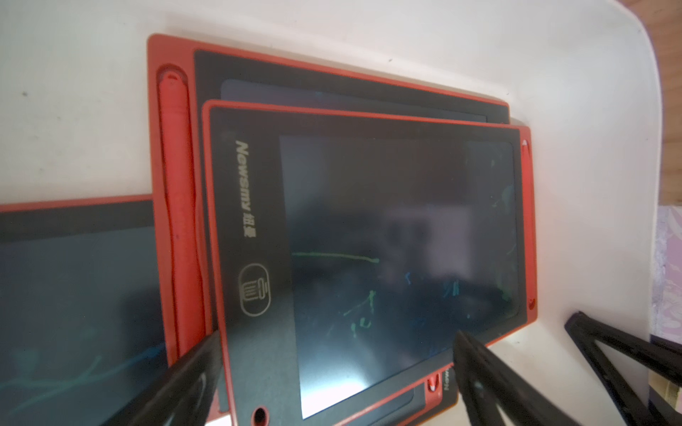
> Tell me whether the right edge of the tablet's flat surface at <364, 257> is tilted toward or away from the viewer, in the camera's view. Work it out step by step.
Normal (right, down, forward): x=0.45, y=0.02, z=-0.89
Result: Away from the viewer
